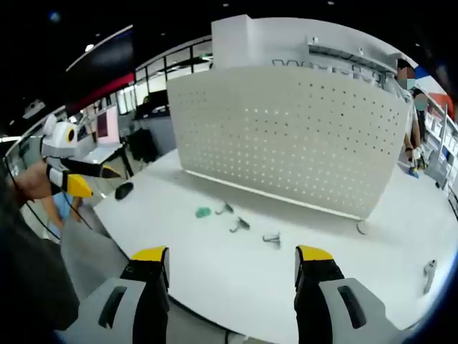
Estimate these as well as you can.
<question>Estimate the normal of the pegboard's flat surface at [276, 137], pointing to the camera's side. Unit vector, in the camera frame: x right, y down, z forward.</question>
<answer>x=-0.48, y=0.49, z=-0.72</answer>
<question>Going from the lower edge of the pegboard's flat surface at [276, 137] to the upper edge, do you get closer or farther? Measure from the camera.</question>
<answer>Closer</answer>
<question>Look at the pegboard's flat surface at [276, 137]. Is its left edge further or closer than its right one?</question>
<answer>Further</answer>
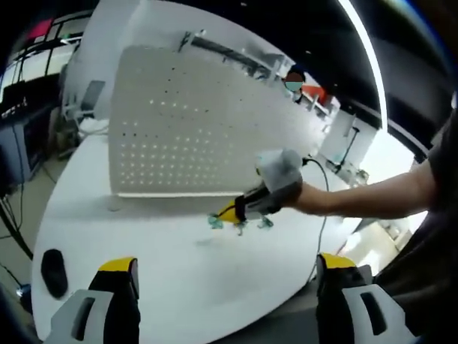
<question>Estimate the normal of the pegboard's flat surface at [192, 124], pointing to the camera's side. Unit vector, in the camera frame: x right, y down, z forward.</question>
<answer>x=0.44, y=0.54, z=-0.72</answer>
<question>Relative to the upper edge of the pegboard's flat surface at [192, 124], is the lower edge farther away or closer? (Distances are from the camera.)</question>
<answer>Farther away</answer>
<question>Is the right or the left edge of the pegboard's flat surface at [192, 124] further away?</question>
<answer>The right edge</answer>
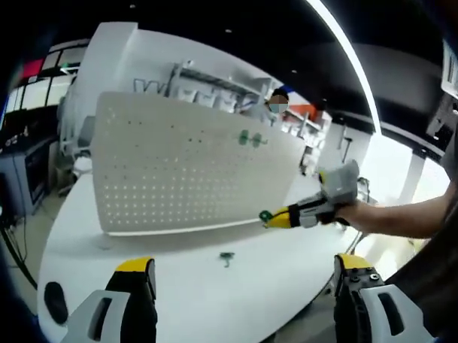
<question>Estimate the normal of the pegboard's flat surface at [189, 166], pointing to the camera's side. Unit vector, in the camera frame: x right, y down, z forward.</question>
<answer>x=0.48, y=0.36, z=-0.80</answer>
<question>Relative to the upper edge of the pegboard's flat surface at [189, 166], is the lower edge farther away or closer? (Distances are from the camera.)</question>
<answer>Farther away</answer>
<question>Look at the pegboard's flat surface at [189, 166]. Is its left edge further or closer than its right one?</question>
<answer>Closer</answer>
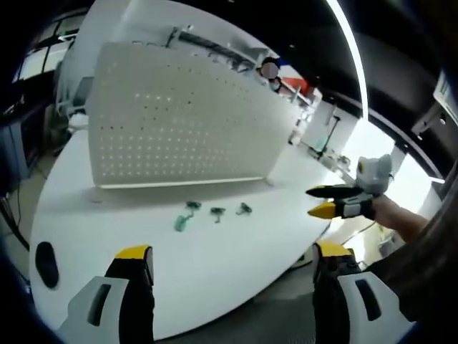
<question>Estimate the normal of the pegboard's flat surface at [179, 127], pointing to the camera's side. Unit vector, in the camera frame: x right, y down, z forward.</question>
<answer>x=0.51, y=0.58, z=-0.64</answer>
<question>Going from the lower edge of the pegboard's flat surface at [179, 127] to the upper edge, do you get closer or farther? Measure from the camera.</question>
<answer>Closer</answer>
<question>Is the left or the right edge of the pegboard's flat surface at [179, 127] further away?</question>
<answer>The right edge</answer>
